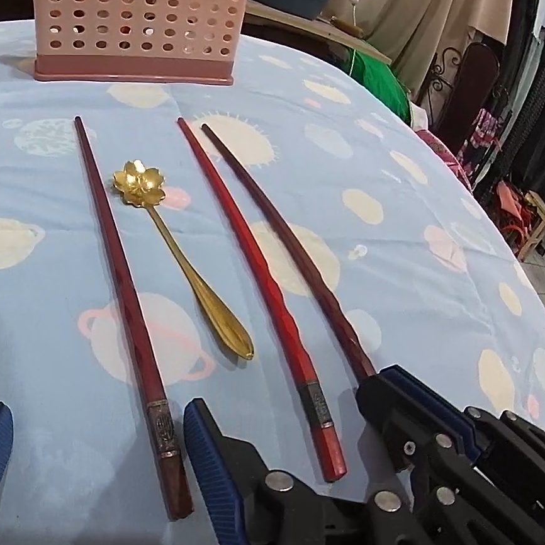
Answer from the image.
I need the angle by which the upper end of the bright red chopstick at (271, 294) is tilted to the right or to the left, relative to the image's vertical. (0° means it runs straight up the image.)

24 degrees left

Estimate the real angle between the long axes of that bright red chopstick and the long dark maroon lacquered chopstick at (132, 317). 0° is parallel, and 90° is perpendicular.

3 degrees

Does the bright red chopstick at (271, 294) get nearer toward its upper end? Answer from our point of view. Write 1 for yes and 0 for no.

0

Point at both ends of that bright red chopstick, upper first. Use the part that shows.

(178, 118) and (336, 480)

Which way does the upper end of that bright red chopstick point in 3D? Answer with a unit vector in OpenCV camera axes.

(-0.37, -0.76, 0.52)

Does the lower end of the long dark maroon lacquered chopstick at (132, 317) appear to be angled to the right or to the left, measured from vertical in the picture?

Right

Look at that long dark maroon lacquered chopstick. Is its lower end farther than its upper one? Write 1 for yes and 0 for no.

0

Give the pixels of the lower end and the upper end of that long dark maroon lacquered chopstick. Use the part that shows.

(182, 518) and (76, 117)

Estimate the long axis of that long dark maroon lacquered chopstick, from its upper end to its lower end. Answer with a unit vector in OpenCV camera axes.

(0.42, 0.76, -0.50)

